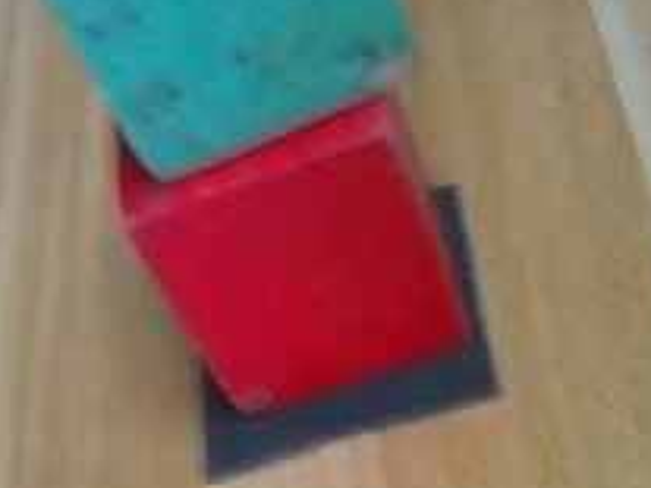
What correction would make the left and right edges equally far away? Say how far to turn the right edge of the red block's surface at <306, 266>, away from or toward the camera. turn it toward the camera by 6 degrees
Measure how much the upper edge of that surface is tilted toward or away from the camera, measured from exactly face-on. toward by 36 degrees
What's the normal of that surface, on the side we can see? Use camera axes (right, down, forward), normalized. x=0.10, y=0.58, z=-0.81
